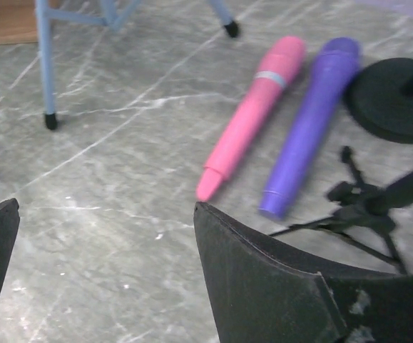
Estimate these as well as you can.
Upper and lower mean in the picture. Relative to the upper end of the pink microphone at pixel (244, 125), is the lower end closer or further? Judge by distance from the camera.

Closer

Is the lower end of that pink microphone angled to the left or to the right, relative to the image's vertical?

Left

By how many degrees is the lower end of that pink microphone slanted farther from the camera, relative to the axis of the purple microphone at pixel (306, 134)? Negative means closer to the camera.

1

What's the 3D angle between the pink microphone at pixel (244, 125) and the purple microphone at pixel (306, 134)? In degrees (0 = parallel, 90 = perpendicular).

5 degrees

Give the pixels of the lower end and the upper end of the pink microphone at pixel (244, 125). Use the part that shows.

(199, 199) and (297, 37)

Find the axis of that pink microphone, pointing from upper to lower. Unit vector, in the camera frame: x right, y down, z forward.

[-0.49, 0.82, -0.28]

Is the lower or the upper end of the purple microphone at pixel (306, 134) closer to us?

Lower

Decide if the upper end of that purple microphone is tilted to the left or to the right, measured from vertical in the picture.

Right

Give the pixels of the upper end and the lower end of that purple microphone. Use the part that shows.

(349, 37) and (269, 217)

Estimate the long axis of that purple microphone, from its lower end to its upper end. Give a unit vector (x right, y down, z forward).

[0.42, -0.86, 0.30]

